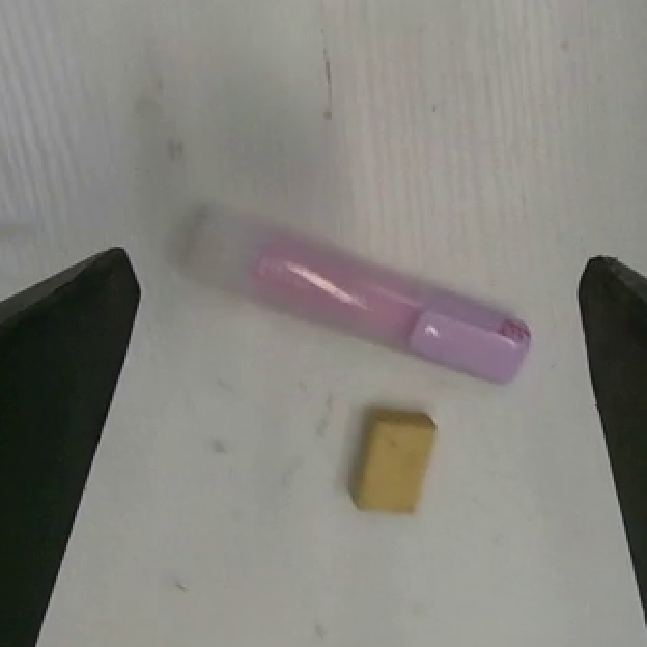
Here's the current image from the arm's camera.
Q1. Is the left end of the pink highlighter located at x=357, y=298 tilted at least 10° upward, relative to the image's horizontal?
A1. Yes

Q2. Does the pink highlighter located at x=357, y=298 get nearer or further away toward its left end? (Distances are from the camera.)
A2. Nearer

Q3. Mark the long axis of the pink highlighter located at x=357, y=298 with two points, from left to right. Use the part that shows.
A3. x=191, y=237 and x=525, y=359

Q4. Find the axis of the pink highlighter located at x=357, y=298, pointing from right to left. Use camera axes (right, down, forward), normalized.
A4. (-0.91, -0.32, -0.27)

